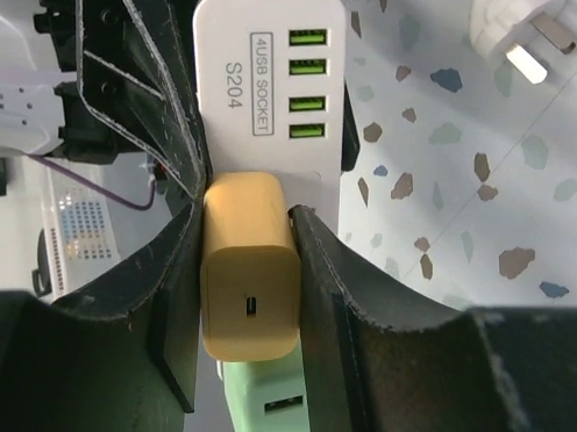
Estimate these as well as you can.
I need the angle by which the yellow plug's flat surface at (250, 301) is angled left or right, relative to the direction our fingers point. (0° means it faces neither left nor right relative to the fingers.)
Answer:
right by 4°
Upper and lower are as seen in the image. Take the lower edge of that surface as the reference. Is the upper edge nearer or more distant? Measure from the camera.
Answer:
nearer
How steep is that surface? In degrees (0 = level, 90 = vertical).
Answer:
63°
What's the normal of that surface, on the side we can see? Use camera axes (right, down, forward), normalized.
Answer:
x=0.12, y=0.41, z=-0.91
